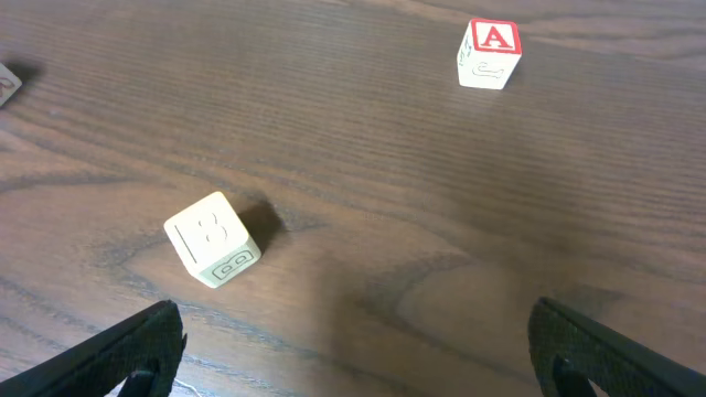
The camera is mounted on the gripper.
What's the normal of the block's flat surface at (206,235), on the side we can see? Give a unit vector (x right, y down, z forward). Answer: [0.09, -0.36, -0.93]
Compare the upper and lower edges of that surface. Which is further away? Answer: upper
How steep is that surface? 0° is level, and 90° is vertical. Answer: 5 degrees
